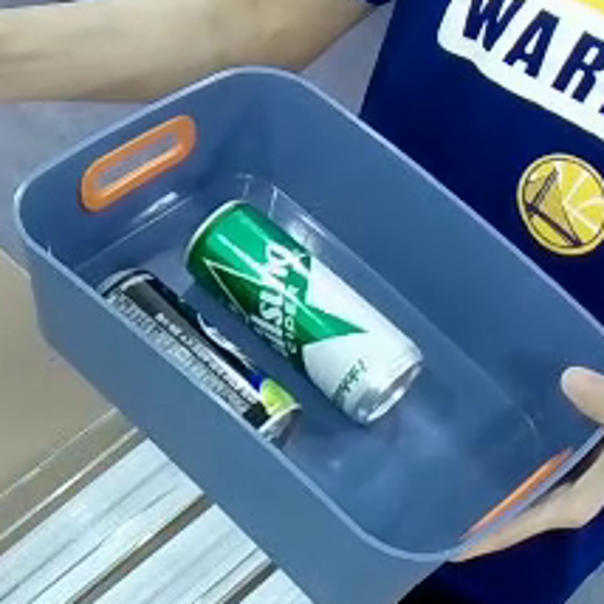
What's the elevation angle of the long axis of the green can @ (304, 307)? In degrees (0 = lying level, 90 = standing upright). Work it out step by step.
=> Ends: right (401, 397); left (206, 220)
Axis, left to right (right, down, forward): (0.70, 0.64, -0.33)
Up: (0.18, -0.64, -0.75)
Result: 2°.
